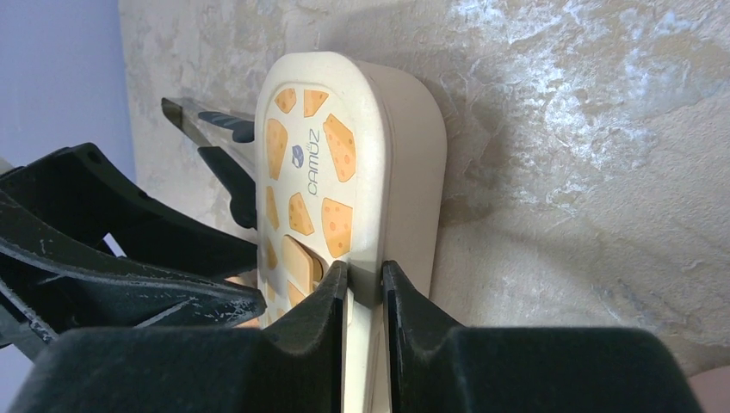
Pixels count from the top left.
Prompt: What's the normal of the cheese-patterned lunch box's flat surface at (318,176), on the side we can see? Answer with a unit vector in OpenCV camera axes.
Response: (-0.78, 0.13, -0.62)

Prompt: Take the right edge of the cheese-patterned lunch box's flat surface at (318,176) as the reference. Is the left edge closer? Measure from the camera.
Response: no

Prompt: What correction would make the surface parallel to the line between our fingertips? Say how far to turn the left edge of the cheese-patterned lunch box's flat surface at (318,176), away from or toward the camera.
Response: turn it toward the camera by 50°

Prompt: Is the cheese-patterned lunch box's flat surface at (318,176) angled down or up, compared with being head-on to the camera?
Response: down

